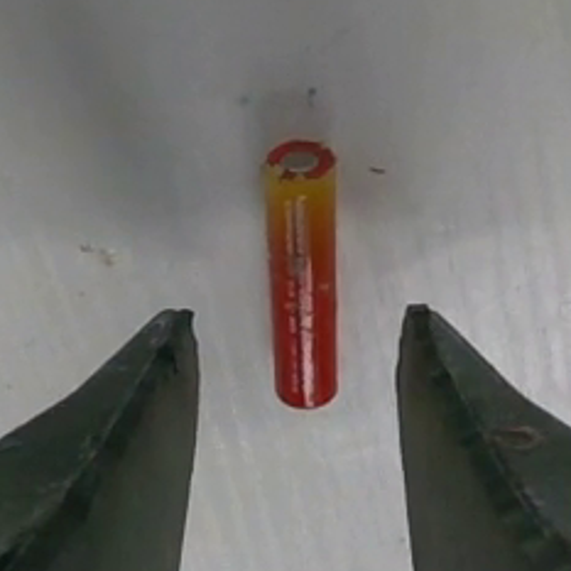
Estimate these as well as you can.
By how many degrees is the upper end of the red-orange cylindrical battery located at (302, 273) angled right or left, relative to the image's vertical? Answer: 1 degree left.
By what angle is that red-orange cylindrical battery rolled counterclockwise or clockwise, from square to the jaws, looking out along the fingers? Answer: 0 degrees.
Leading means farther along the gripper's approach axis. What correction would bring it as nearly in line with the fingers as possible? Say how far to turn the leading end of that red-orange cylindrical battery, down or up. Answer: Turn it 70 degrees down.
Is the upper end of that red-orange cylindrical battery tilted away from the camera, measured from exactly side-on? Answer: No.
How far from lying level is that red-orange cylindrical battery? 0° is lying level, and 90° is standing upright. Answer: 2 degrees.
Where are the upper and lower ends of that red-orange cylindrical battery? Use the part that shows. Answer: (300, 140) and (305, 408)
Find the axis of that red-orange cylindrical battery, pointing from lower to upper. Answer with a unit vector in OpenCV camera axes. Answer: (-0.02, -0.82, -0.57)
